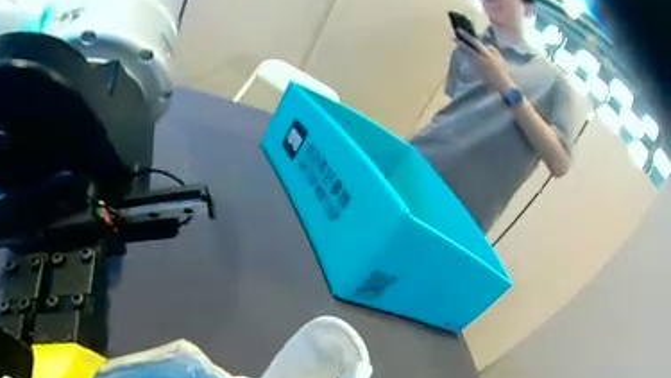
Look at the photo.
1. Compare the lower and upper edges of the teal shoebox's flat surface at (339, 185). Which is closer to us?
Lower.
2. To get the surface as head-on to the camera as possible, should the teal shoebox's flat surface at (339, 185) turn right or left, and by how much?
Turn it 51° right.
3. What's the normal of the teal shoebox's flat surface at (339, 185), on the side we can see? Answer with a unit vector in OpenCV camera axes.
x=-0.74, y=-0.29, z=-0.60
